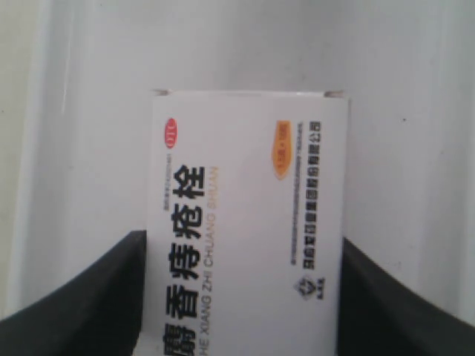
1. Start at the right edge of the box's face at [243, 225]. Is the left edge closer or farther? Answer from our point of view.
farther
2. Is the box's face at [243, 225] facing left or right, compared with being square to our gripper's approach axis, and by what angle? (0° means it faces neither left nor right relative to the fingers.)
12° left
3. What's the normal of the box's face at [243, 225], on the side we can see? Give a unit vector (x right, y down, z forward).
[-0.19, -0.01, -0.98]
